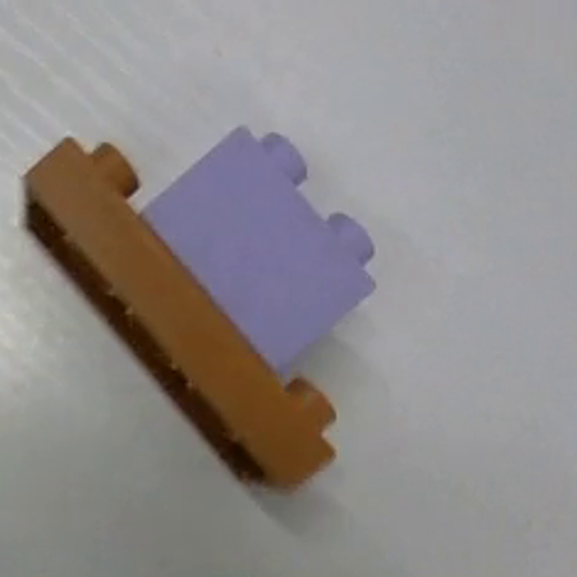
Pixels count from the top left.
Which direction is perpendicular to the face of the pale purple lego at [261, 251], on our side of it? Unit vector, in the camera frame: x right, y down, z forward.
[0.27, -0.17, -0.95]

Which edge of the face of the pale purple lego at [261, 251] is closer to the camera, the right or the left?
The left edge.

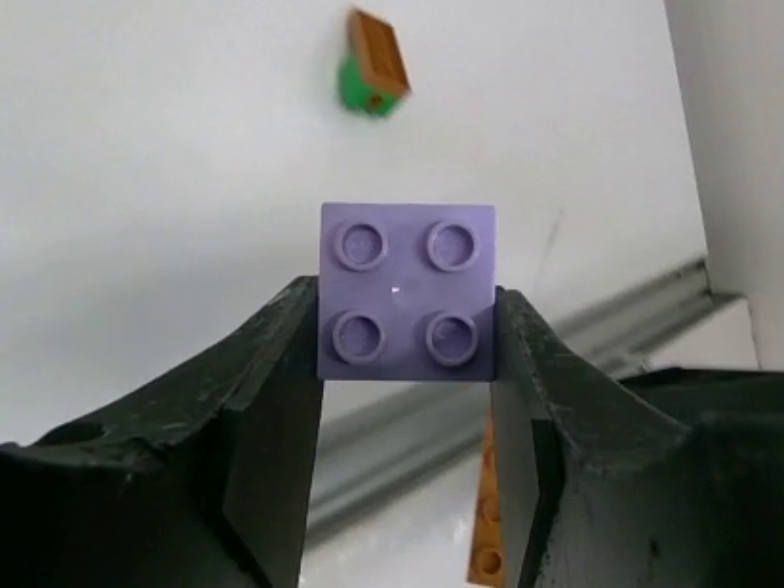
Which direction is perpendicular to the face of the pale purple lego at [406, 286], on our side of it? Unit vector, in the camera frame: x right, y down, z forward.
[0.00, -0.03, -1.00]

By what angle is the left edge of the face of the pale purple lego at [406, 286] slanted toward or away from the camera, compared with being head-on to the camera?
Toward the camera by 1 degree.

